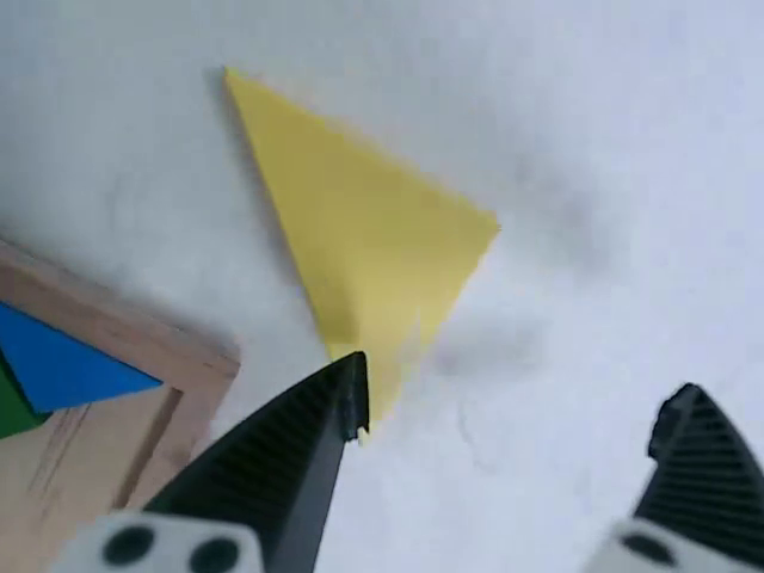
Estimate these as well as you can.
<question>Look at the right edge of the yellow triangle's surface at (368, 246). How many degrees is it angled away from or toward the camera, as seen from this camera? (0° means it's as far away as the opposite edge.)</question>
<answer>0 degrees.</answer>
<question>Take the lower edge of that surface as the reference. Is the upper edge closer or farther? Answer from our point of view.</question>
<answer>Closer.</answer>
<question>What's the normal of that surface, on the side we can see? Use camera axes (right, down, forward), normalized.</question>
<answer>[0.02, 0.32, -0.95]</answer>
